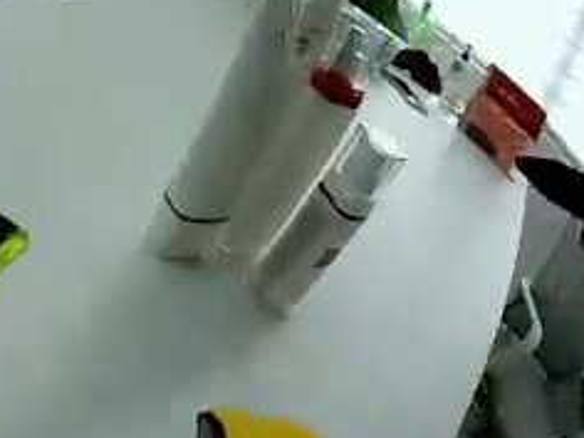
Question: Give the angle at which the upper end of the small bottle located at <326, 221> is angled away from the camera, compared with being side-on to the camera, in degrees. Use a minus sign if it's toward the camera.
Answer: -23

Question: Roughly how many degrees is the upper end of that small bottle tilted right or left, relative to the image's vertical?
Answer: 36 degrees right.

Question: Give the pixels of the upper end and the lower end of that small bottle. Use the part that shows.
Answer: <385, 133> and <261, 303>

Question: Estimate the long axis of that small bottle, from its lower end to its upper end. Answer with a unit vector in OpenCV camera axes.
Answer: [0.56, -0.72, -0.41]

